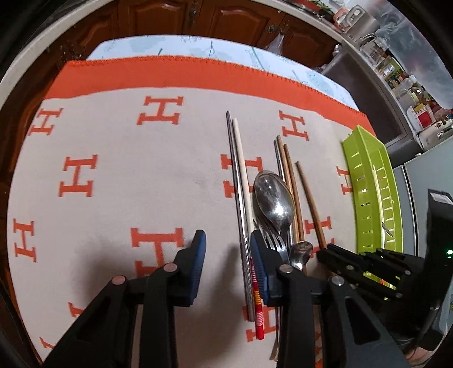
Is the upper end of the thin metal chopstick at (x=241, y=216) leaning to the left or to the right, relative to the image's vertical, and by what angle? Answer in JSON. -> {"direction": "left", "degrees": 6}
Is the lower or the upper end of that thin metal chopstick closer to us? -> The lower end.
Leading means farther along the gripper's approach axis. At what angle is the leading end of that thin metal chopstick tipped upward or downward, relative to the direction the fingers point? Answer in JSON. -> {"direction": "up", "degrees": 58}
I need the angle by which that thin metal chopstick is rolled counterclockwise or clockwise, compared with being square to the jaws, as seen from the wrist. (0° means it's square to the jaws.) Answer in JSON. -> {"direction": "CCW", "degrees": 7}
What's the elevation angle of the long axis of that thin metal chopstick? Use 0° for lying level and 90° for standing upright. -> 1 degree.
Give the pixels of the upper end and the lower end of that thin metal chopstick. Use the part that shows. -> (x=228, y=111) and (x=251, y=321)
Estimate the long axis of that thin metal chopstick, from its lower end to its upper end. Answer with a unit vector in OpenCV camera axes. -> [-0.10, -0.94, 0.32]
